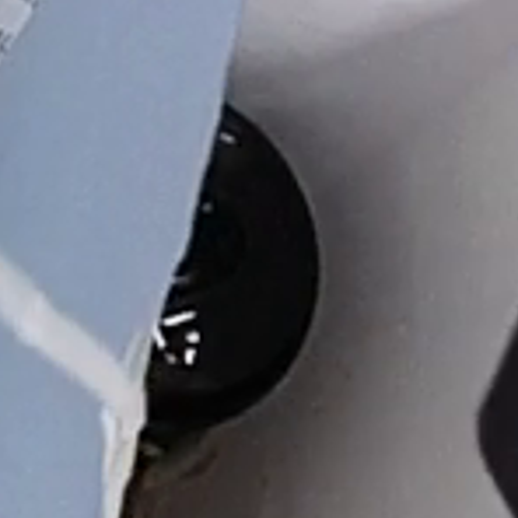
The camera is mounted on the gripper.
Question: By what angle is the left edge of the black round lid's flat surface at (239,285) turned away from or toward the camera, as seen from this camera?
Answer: toward by 31°

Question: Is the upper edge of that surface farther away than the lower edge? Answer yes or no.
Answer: yes

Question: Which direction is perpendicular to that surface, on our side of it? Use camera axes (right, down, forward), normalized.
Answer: [0.52, -0.14, -0.84]

